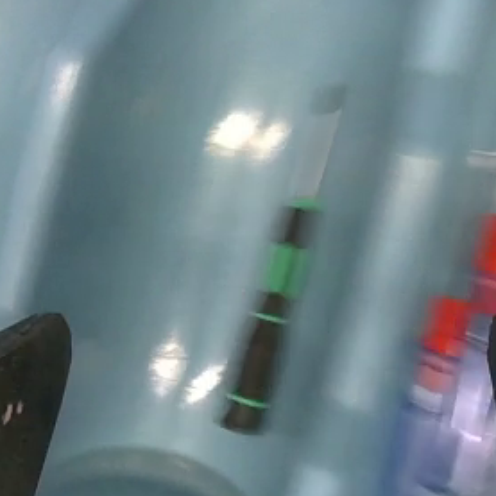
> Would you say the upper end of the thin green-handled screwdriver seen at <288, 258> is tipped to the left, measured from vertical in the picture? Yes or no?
No.
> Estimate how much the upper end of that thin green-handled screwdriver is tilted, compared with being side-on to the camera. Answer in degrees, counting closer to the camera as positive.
-2
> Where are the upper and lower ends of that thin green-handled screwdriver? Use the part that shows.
<334, 83> and <242, 433>
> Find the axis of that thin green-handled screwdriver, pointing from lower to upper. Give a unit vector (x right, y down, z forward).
[0.26, -0.97, 0.02]
